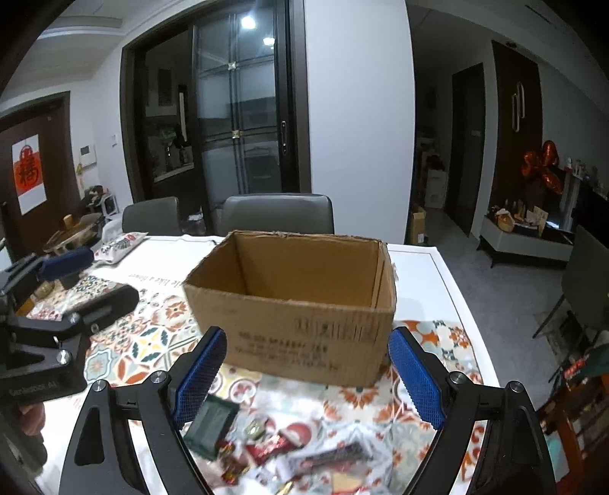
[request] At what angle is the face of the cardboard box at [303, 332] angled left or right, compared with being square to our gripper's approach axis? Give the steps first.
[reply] Normal (right, down, forward): x=-0.22, y=0.48, z=-0.85
Fingers: x=0.01, y=-0.19, z=0.98
Result: left by 12°
